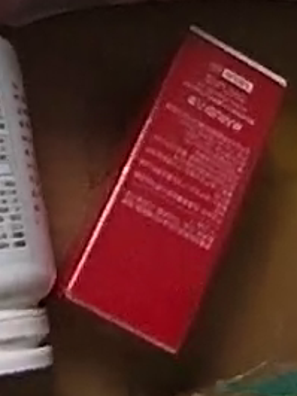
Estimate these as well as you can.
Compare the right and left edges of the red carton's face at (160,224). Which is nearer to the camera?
left

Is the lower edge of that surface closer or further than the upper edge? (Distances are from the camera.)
closer

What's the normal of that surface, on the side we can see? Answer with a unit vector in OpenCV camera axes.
x=0.35, y=-0.19, z=-0.92

